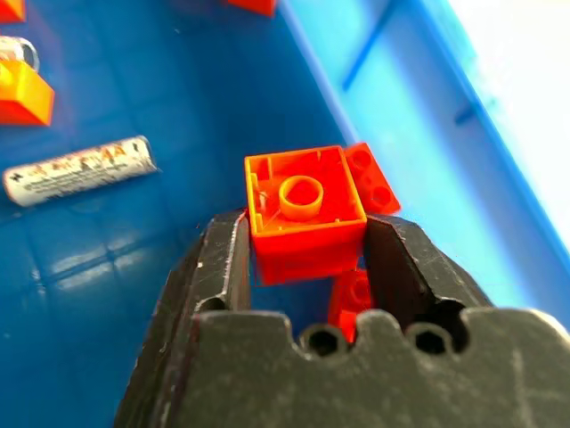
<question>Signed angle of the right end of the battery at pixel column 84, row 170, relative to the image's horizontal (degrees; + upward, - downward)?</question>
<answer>16</answer>
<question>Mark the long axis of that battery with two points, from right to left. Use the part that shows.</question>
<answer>column 151, row 151 and column 6, row 192</answer>
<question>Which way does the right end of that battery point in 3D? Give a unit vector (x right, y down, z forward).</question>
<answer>[0.95, -0.29, 0.12]</answer>
